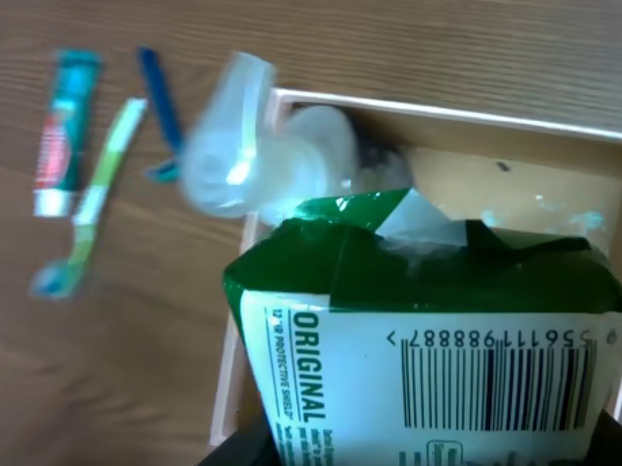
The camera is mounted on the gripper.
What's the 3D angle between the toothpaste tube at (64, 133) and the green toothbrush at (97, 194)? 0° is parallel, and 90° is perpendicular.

19 degrees

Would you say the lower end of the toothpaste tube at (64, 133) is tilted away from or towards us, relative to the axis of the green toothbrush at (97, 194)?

Towards us

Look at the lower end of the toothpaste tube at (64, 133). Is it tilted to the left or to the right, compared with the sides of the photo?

To the left

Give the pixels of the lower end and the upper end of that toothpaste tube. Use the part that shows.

(49, 217) and (79, 47)

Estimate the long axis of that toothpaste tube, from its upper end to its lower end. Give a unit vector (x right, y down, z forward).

[-0.15, 0.99, -0.02]

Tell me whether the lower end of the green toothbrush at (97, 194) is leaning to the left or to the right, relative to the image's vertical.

To the left

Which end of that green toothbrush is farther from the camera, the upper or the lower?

The lower end

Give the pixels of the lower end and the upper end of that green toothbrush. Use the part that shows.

(59, 299) and (134, 94)

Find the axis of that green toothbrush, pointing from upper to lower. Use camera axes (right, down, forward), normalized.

[-0.38, 0.90, 0.20]

